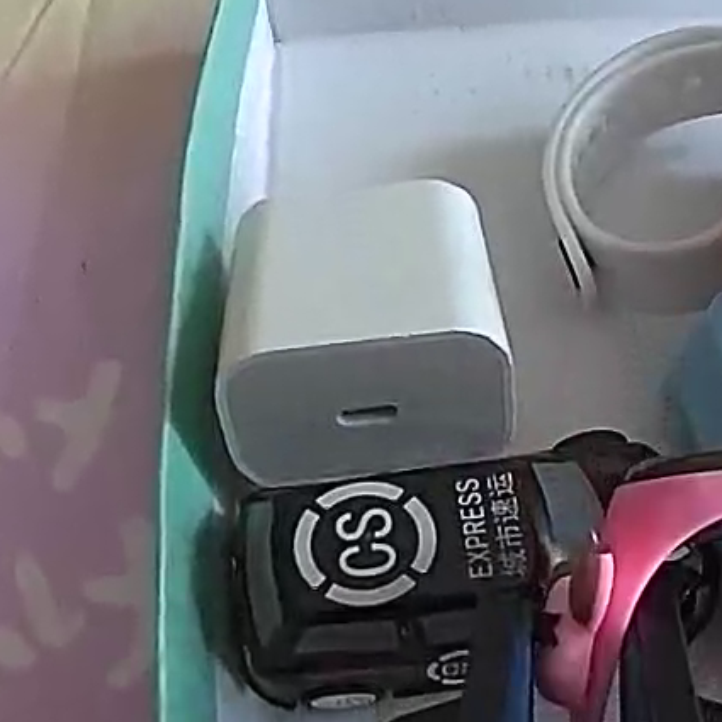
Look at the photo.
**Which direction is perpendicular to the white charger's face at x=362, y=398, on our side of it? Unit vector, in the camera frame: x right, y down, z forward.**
x=0.03, y=0.55, z=-0.84

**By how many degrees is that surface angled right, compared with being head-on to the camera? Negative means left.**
2

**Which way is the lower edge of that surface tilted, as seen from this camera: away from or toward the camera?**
Away

